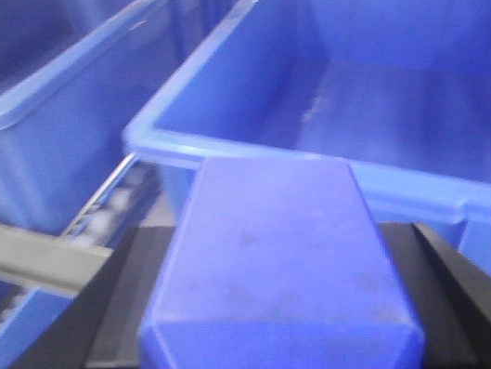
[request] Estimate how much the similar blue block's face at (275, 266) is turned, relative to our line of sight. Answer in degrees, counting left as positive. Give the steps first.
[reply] Normal (right, down, forward): (-0.04, -0.88, -0.47)
Result: 1
